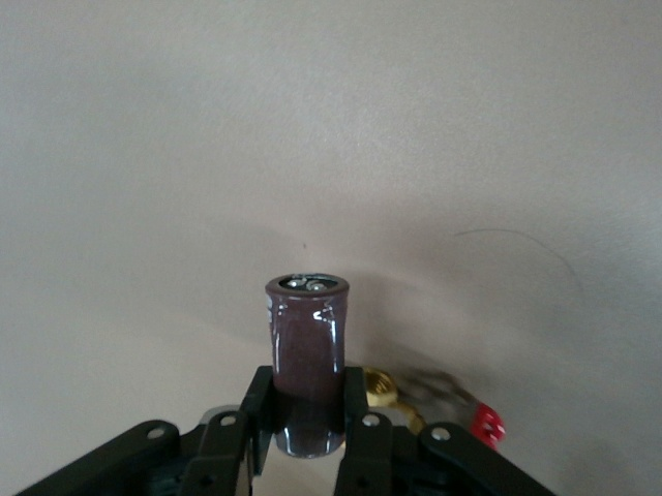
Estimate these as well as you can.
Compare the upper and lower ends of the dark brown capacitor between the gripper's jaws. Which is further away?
Lower
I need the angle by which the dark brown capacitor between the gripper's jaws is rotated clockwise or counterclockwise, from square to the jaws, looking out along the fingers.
CW by 2 deg
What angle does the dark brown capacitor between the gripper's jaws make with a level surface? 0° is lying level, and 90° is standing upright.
1 deg
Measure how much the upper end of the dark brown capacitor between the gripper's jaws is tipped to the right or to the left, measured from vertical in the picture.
0 deg
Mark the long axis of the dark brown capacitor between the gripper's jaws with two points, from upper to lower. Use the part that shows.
(309, 274) and (308, 457)
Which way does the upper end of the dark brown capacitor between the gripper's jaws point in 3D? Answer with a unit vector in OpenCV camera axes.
[0.01, -0.98, -0.17]
